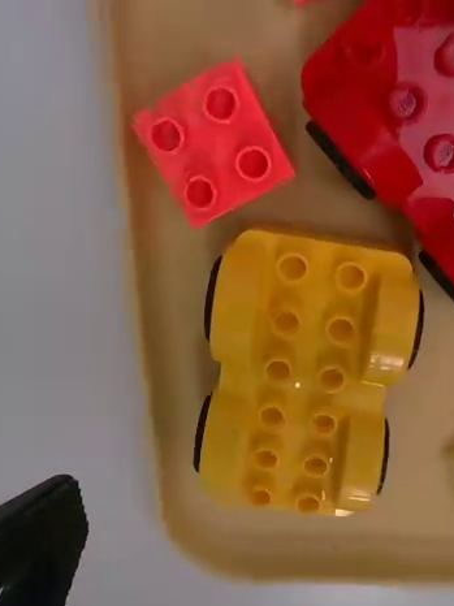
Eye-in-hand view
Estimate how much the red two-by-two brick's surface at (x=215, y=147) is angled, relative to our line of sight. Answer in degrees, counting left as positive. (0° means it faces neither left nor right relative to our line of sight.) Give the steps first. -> Normal (right, down, forward): [-0.26, 0.33, -0.91]
Result: 17
